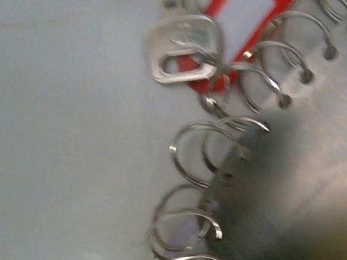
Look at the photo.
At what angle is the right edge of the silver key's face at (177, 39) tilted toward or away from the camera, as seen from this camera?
Toward by 17°

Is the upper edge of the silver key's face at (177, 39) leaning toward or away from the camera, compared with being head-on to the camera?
Away

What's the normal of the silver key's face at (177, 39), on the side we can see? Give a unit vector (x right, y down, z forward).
(-0.30, -0.09, -0.95)

